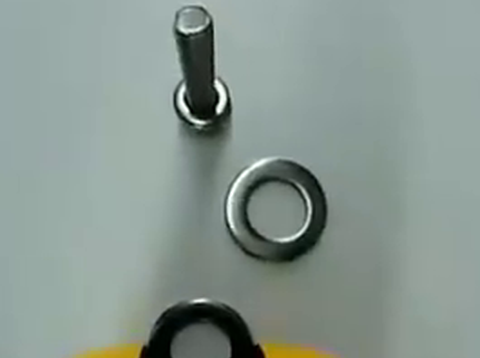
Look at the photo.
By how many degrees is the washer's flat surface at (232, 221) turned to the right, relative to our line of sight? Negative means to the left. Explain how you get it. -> Normal (right, down, forward): (0.01, -0.25, -0.97)
Result: 0
